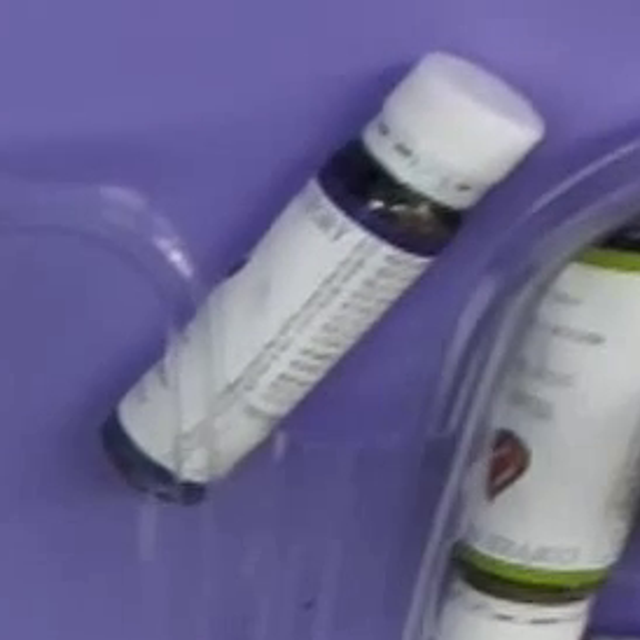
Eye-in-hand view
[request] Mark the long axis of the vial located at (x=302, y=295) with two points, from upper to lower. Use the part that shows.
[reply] (x=495, y=76) and (x=133, y=486)
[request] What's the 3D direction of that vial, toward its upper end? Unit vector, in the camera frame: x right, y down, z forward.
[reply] x=0.60, y=-0.74, z=-0.31
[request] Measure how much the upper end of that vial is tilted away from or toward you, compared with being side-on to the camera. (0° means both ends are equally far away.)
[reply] 18 degrees toward me.
